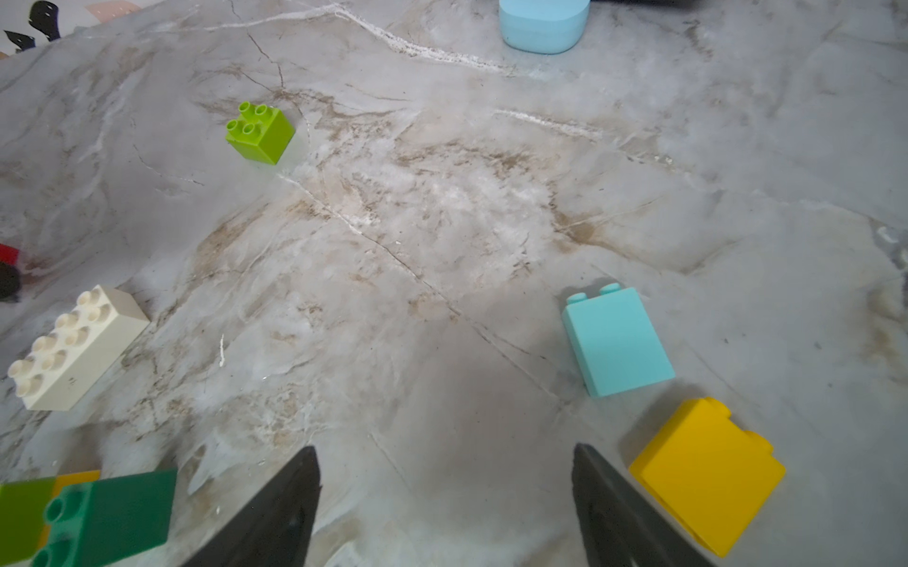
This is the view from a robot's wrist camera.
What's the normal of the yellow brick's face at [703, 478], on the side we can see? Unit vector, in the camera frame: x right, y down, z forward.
(-0.15, -0.35, -0.93)
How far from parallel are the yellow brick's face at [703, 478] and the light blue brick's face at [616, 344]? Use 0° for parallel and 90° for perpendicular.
1 degree
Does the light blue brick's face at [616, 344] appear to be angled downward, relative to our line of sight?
no
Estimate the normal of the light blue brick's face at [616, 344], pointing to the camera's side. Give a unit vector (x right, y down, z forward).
(-0.17, -0.35, -0.92)
